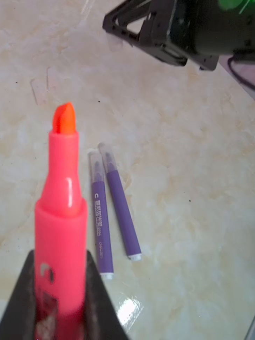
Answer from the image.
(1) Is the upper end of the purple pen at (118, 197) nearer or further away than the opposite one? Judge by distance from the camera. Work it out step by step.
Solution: Ends: upper (103, 142); lower (135, 260)
Axis, lower to upper (right, down, forward): (-0.27, -0.92, 0.27)
Result: further away
